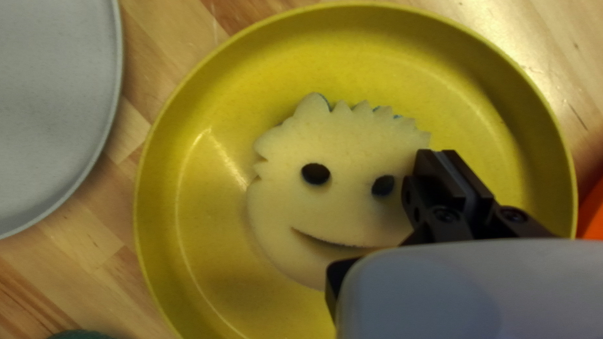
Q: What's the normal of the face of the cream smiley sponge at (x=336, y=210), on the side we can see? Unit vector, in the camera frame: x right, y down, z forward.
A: (-0.13, 0.19, -0.97)
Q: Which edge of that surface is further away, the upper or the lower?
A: The lower edge.
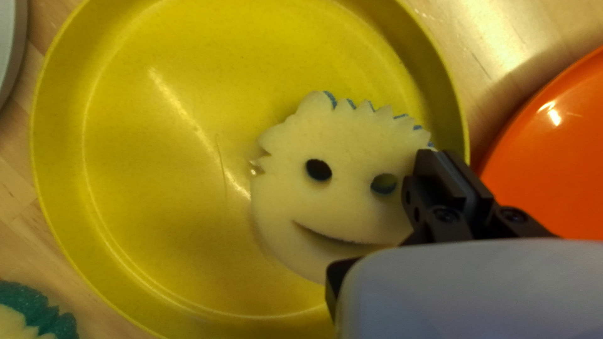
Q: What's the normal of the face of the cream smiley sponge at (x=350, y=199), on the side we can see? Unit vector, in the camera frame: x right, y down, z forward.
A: (-0.26, 0.19, -0.95)
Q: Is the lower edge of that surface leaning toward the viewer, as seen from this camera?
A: Nope.
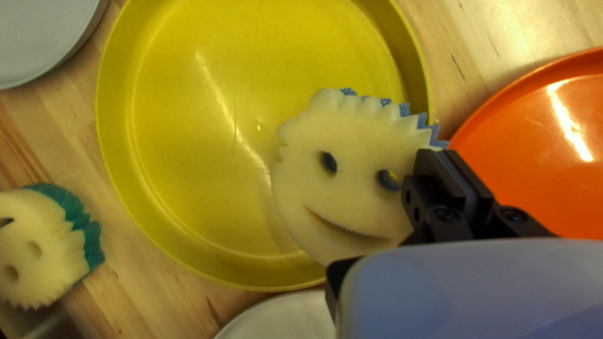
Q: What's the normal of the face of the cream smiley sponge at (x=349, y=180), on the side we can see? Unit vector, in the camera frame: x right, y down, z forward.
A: (-0.42, 0.23, -0.88)
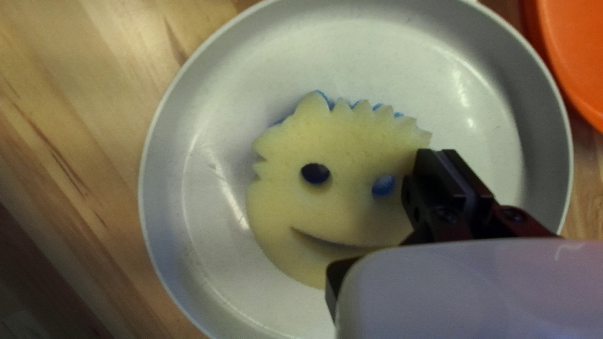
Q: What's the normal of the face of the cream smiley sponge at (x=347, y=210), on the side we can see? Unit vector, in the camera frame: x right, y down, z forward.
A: (-0.06, 0.30, -0.95)
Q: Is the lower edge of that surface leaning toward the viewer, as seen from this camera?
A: Nope.
